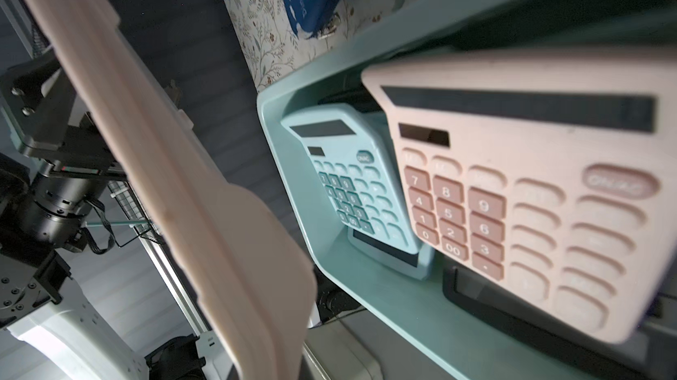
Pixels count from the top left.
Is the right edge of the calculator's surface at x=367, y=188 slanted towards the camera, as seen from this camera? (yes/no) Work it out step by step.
Normal (right, down, forward): [-0.72, 0.56, -0.42]
Result: yes
